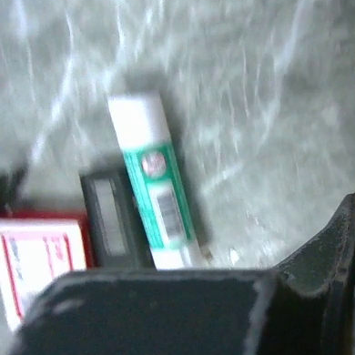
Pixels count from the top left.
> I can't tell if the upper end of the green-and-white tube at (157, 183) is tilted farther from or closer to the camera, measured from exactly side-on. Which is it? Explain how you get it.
Ends: upper (133, 94); lower (181, 271)
Axis, lower to upper (right, down, forward): [-0.23, -0.95, -0.20]
Result: closer to the camera
